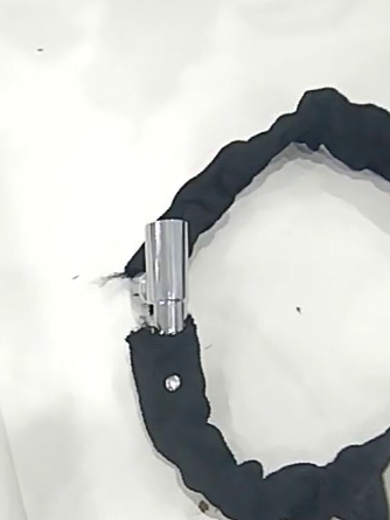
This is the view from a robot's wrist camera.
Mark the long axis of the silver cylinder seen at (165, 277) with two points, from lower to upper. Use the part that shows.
(165, 333) and (165, 219)
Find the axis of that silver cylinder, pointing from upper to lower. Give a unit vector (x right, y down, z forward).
[0.02, 0.96, -0.28]
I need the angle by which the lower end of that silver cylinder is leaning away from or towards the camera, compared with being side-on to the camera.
15 deg towards
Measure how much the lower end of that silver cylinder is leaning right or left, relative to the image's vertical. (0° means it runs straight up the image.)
0 deg
